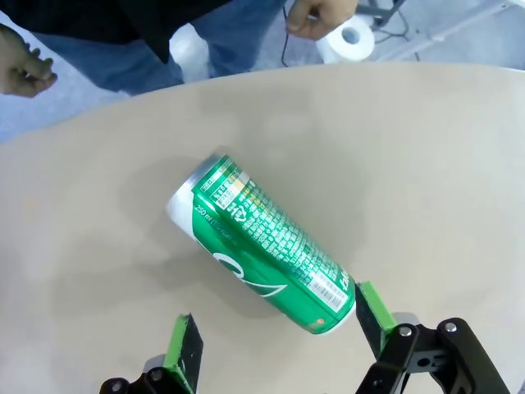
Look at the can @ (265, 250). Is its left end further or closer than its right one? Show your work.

Ends: left (187, 178); right (345, 319)
Axis, right to left (right, down, forward): x=-0.70, y=-0.67, z=-0.22
Result: closer

